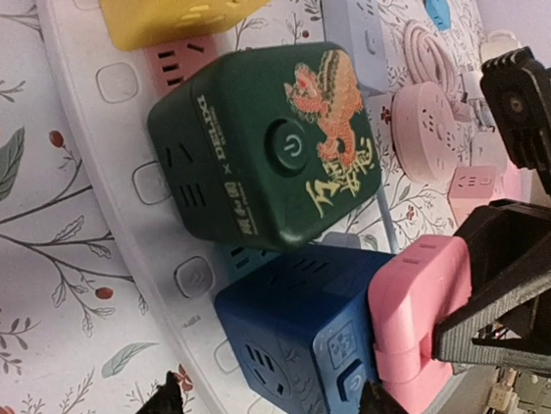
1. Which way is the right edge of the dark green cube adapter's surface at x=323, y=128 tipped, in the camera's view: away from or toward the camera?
Away
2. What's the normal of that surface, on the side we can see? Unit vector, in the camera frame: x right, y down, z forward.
(0.60, 0.00, -0.80)
